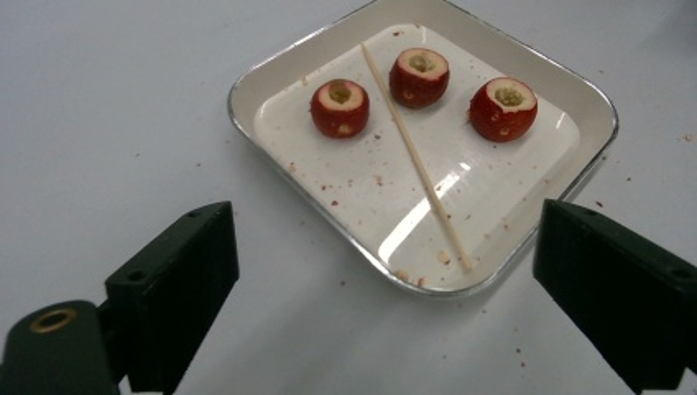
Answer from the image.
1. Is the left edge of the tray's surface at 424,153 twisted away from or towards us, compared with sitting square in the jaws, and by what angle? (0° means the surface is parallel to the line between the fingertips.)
towards by 1°
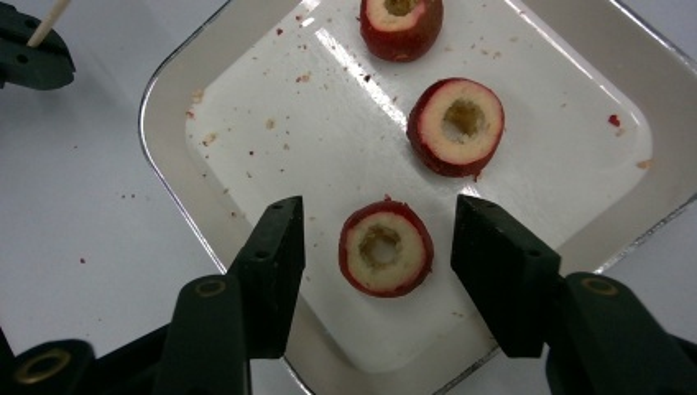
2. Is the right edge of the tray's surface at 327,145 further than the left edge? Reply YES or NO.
NO
